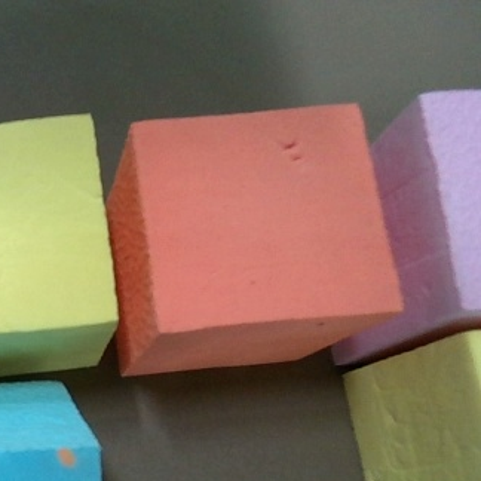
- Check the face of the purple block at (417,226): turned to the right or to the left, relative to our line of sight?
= Left.
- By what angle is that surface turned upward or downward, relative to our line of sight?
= 2 deg up.
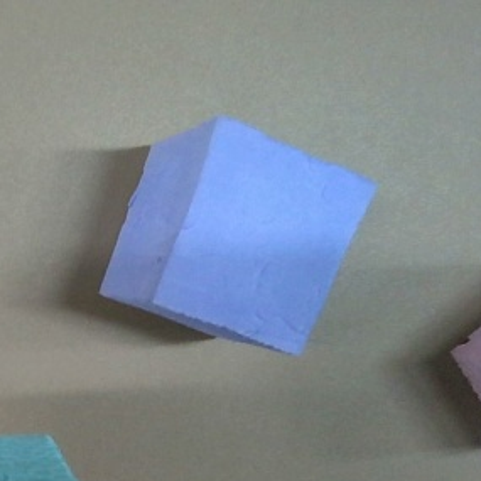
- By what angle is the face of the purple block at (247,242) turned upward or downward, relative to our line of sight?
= 2 deg down.
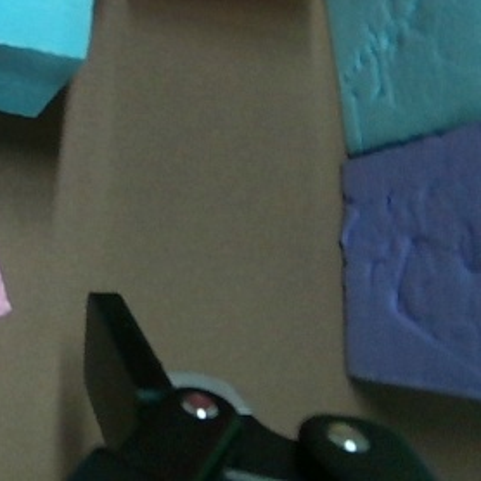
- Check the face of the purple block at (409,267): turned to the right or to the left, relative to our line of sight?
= Left.
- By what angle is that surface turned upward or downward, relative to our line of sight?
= 7 deg up.
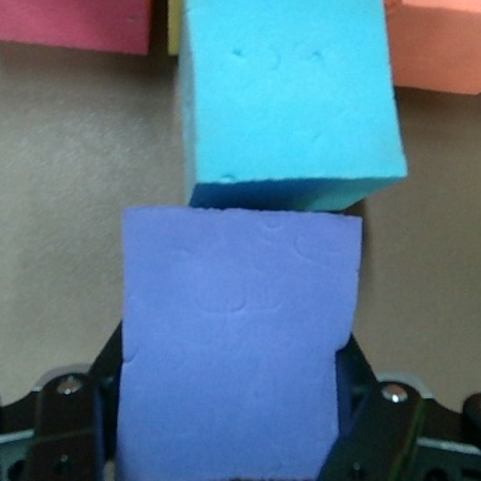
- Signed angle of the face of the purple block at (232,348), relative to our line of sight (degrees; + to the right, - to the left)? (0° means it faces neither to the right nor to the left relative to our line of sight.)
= 9
